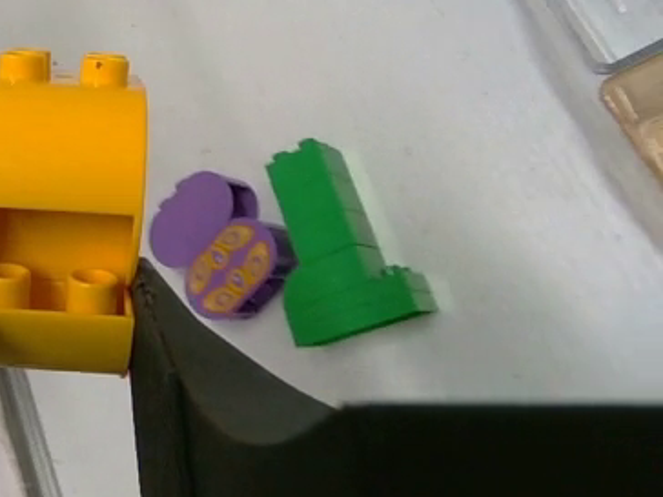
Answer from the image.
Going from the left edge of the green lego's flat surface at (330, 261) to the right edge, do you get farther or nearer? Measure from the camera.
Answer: nearer
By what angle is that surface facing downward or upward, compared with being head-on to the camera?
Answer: up by 4°
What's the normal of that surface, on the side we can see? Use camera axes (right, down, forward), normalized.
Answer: (-0.38, -0.08, -0.92)
